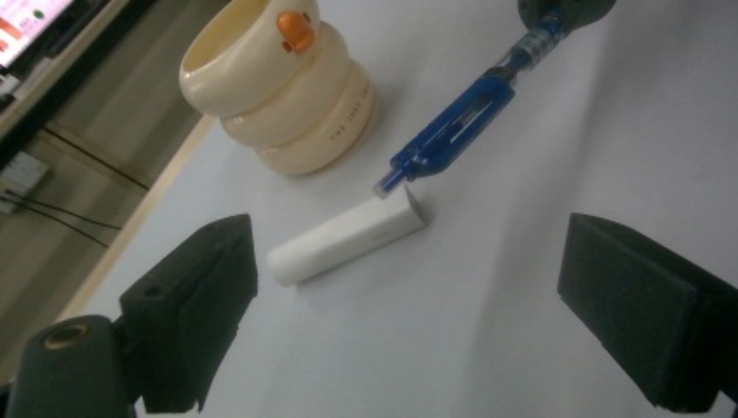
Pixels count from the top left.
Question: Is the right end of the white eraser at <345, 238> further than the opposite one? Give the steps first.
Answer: Ends: right <417, 205>; left <270, 272>
Axis, left to right (right, down, forward): [0.86, -0.41, -0.29]
Result: Nope

